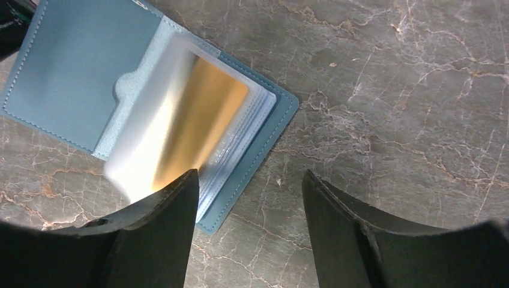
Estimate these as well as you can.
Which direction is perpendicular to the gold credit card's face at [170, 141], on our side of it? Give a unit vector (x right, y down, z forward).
[-0.23, 0.22, -0.95]

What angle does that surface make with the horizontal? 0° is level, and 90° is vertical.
9 degrees

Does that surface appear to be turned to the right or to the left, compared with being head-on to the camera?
To the left

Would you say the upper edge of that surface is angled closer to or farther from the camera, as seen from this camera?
Closer to the camera

